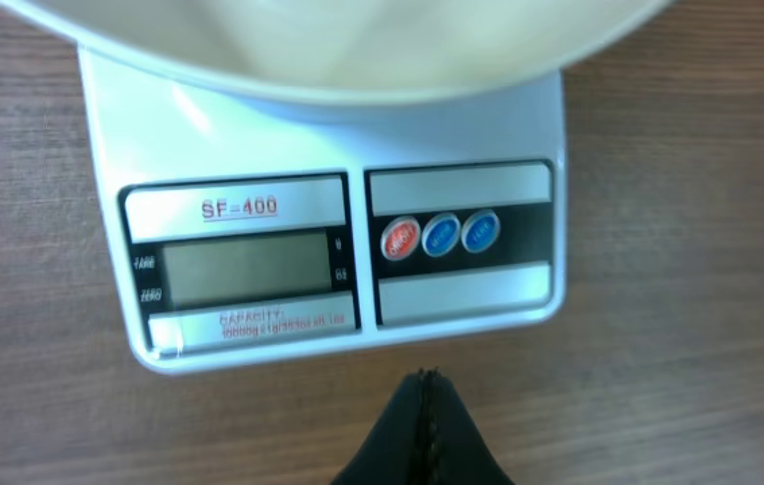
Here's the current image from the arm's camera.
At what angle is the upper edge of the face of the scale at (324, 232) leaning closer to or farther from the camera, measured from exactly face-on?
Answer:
9 degrees closer
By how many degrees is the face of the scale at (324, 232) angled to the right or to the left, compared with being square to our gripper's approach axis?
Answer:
13 degrees right
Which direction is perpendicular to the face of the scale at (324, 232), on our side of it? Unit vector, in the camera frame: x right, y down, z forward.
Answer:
(0.10, 0.17, -0.98)
